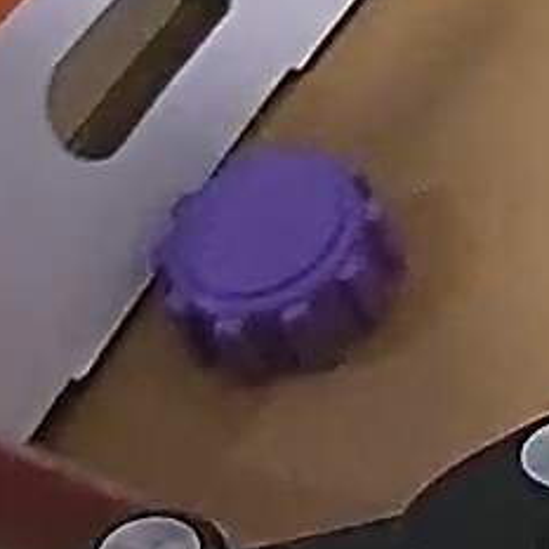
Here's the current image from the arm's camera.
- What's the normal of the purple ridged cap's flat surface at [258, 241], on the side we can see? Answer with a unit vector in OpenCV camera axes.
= [-0.36, -0.62, -0.69]
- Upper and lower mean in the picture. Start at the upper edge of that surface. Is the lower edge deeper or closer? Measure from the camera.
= closer
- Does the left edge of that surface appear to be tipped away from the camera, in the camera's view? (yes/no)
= yes
